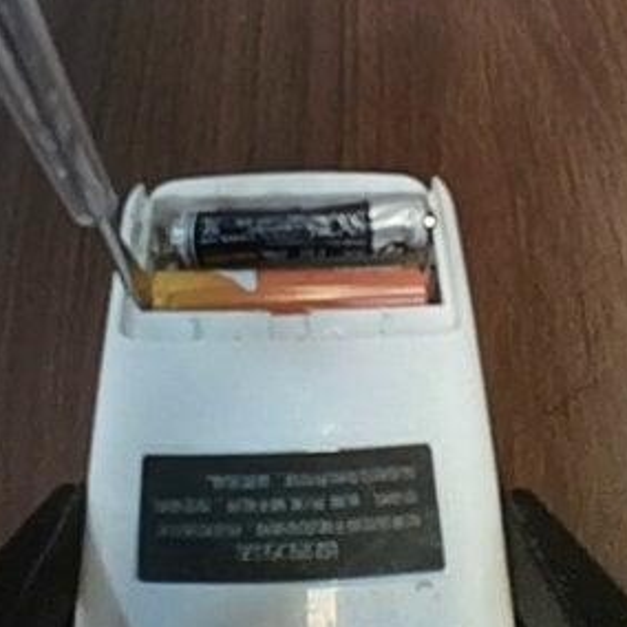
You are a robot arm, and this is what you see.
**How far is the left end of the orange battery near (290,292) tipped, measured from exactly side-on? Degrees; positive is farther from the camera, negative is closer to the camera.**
0

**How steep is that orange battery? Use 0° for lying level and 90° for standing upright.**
22 deg.

